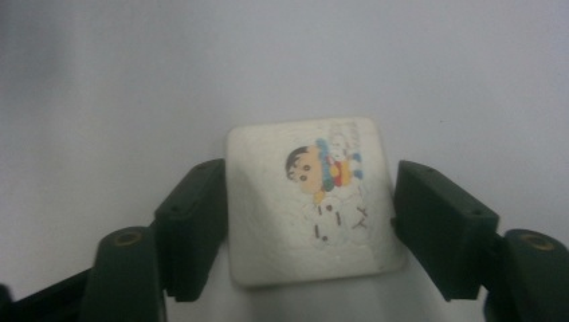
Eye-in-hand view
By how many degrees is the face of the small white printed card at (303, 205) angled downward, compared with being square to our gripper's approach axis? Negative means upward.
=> -33
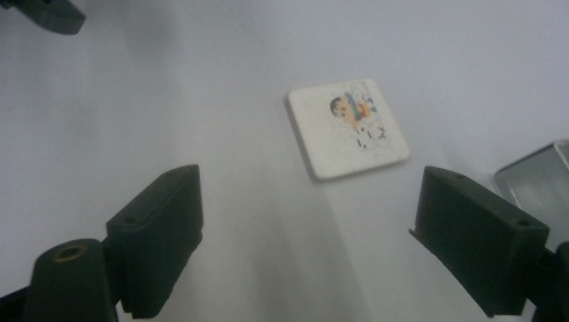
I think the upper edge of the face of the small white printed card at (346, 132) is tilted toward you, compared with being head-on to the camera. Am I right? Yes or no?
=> no
